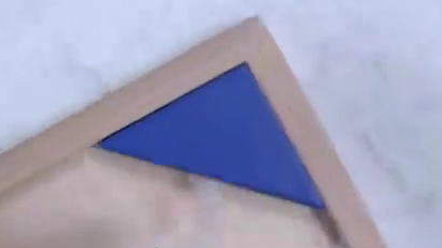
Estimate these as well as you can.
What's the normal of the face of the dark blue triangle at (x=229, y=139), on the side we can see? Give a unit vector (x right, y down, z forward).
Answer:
x=0.04, y=0.03, z=-1.00
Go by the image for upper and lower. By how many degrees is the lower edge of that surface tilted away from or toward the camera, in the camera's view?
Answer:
4° away.
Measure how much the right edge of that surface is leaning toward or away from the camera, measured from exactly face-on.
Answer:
3° away.
